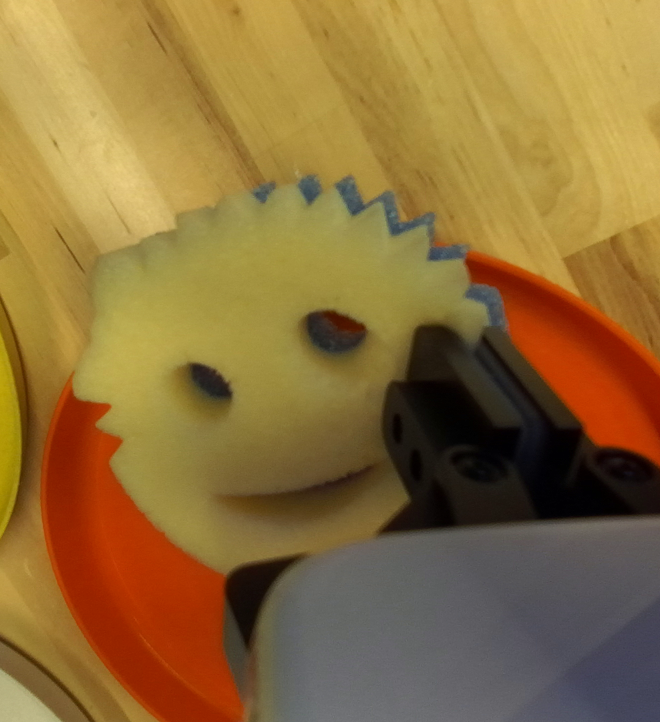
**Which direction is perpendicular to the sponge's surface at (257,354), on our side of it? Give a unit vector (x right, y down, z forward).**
[-0.02, 0.42, -0.91]

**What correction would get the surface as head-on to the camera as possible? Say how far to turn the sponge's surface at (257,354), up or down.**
Turn it up by 24 degrees.

